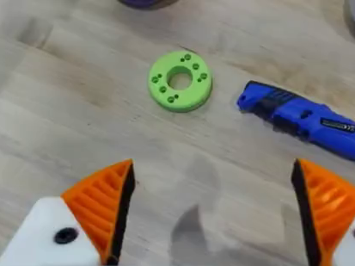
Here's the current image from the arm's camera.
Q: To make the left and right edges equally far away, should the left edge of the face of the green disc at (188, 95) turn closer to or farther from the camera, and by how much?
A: Turn it 5 deg closer to the camera
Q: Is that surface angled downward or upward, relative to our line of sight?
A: Up
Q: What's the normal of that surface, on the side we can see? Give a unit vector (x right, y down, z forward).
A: [-0.11, -0.30, -0.95]
